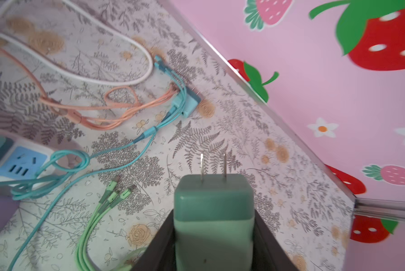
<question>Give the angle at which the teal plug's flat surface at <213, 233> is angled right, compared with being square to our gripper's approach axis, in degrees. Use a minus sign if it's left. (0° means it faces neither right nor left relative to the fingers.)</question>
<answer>2</answer>
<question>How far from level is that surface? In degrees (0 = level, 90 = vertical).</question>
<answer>26 deg.</answer>
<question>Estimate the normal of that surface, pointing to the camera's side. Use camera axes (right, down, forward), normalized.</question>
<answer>[-0.04, 0.07, -1.00]</answer>
